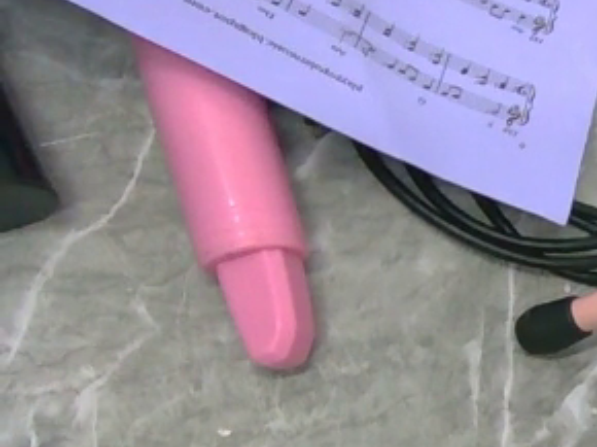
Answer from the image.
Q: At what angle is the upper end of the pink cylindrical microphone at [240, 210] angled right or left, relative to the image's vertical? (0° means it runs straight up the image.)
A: 19° left
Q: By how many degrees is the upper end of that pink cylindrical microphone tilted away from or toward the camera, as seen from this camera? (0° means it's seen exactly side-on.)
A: 18° away
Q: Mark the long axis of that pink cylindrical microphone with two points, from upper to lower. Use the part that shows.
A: [181, 34] and [293, 368]
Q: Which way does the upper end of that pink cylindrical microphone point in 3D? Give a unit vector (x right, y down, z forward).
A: x=-0.23, y=-0.93, z=0.27
